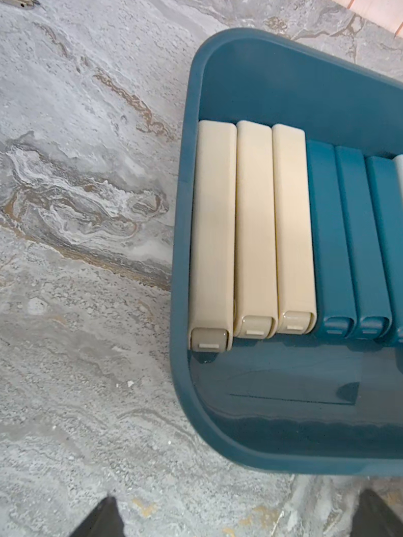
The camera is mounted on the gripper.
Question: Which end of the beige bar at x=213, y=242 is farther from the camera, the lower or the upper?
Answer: upper

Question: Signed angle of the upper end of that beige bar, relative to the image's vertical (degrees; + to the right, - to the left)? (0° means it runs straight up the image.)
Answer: 3

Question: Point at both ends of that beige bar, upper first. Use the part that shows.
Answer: x=218, y=121 and x=207, y=351

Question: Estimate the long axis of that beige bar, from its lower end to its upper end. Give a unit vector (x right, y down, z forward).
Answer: [0.06, -0.96, 0.29]

